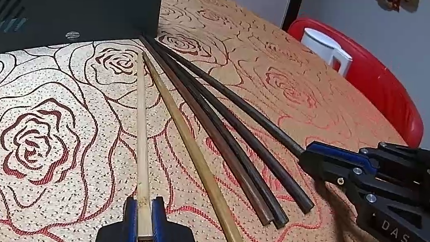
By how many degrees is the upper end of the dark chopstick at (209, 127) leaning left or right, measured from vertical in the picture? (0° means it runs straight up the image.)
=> Left by 35 degrees
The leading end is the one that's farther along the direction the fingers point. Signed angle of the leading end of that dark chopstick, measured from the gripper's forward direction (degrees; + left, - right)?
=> 20
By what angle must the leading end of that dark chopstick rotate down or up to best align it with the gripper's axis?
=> Turn it down by 32 degrees
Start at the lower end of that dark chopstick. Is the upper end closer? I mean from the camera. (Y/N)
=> N
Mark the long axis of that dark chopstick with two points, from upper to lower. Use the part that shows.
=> (141, 37) and (270, 223)
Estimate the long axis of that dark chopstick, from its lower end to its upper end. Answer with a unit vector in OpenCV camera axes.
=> x=-0.48, y=-0.65, z=0.60
